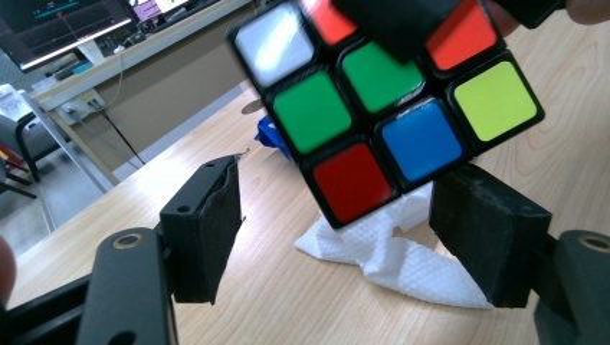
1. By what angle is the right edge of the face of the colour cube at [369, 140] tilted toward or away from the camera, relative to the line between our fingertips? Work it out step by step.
Normal (right, down, forward): (0.00, 0.22, -0.98)
Line between the fingertips: (1.00, 0.00, 0.00)
Result: 0 deg
